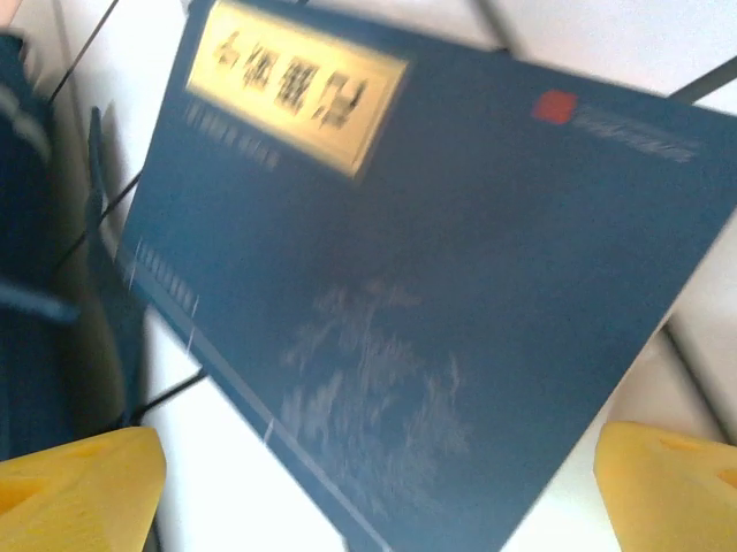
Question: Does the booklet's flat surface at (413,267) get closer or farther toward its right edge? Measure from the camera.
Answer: Closer

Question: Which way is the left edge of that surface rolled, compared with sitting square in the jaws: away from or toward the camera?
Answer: Away from the camera

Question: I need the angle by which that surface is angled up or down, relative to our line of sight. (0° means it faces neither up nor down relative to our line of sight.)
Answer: 4° up

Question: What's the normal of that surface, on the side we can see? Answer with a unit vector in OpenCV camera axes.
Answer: (-0.57, -0.05, -0.82)

